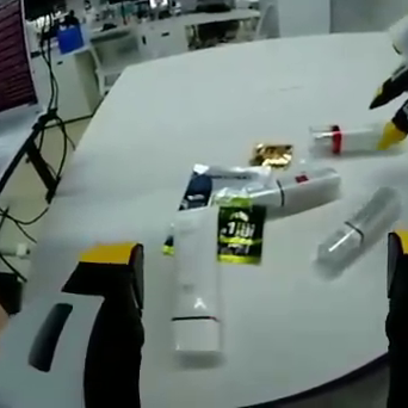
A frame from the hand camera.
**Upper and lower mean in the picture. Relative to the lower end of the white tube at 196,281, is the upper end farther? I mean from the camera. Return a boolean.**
true

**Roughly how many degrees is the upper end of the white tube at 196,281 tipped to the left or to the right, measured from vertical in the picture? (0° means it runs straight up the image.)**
1° left

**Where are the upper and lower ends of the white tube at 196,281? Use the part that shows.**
197,207 and 200,353

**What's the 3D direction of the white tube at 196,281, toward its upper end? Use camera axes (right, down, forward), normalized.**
(0.01, -0.69, 0.73)

